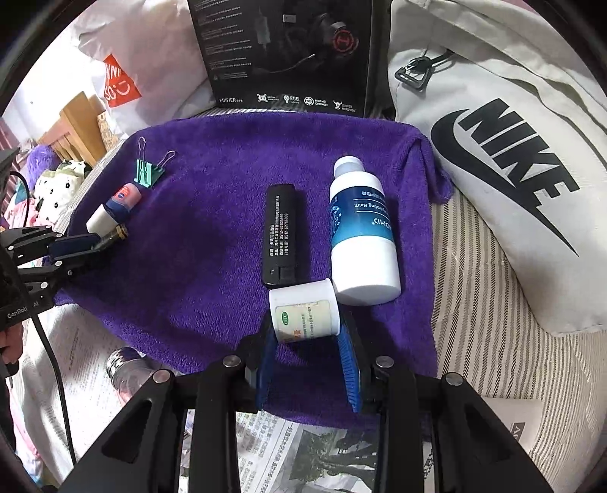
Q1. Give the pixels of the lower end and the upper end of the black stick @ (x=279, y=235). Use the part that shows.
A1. (x=278, y=288) and (x=282, y=183)

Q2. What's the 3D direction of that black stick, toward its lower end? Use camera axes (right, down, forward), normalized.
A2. (0.02, 0.87, -0.50)

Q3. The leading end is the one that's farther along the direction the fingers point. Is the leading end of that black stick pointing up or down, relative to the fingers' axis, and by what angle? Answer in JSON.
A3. {"direction": "up", "degrees": 48}

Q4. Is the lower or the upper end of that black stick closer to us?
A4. the lower end

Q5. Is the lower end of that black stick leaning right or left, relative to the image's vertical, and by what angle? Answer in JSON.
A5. {"direction": "left", "degrees": 2}

